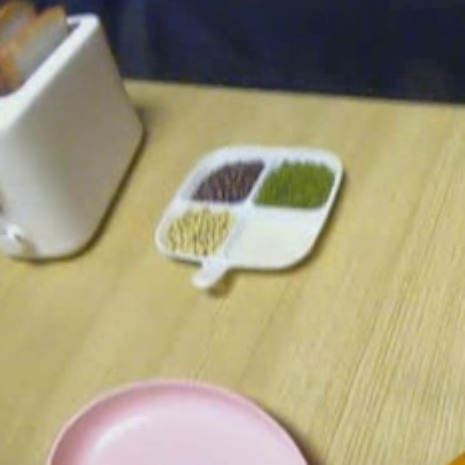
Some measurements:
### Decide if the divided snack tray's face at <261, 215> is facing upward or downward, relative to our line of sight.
up

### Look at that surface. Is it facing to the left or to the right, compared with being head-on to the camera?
left

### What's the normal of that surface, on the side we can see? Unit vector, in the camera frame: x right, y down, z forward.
x=-0.32, y=-0.69, z=-0.65

